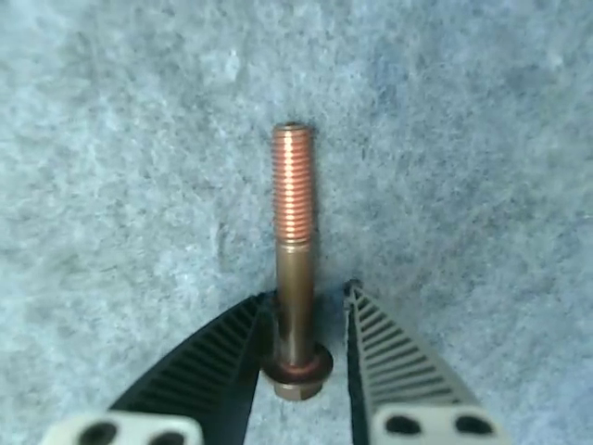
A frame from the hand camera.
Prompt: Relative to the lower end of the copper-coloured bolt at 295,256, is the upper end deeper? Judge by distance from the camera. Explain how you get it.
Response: Ends: upper 289,122; lower 300,399
Axis, lower to upper (right, down, forward): [-0.03, -0.95, -0.31]
Result: no

